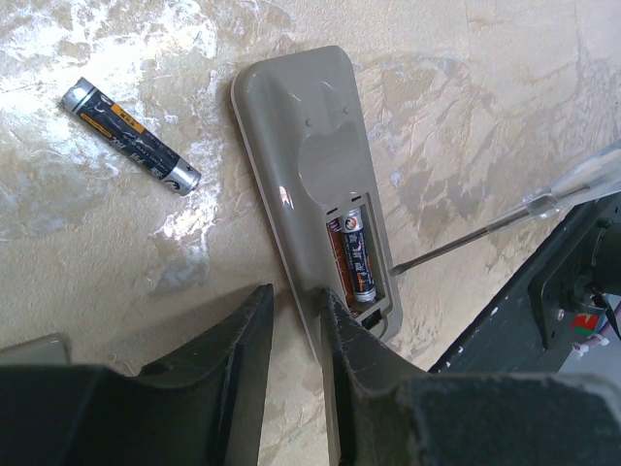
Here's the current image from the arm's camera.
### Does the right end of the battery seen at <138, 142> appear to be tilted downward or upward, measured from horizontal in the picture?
Downward.

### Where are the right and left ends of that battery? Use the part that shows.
<195, 187> and <69, 89>

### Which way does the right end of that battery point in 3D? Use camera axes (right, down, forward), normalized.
[0.63, 0.55, 0.55]

